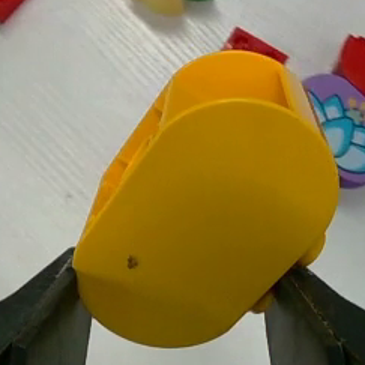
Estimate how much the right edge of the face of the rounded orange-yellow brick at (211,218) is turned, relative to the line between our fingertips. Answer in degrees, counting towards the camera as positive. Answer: 3
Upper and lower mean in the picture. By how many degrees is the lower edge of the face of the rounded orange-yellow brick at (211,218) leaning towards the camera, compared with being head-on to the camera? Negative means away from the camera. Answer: -30
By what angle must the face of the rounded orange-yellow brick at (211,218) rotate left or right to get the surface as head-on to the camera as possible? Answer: turn it 1° right
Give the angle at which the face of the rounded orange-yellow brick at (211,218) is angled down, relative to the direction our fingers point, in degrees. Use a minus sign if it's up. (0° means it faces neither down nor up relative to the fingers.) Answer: -23
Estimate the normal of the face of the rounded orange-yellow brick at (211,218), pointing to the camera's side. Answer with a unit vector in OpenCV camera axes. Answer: (-0.05, 0.44, -0.89)
